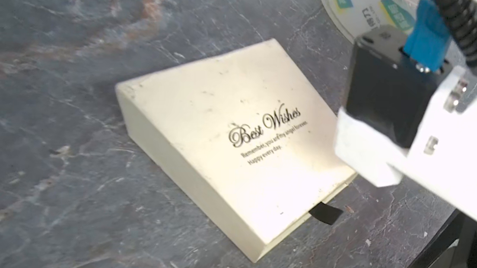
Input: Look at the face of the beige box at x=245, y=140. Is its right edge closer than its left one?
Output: no
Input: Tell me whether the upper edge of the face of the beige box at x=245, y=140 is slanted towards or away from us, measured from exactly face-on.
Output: away from us
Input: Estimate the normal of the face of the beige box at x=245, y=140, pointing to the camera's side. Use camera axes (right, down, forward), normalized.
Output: [0.16, -0.53, -0.83]
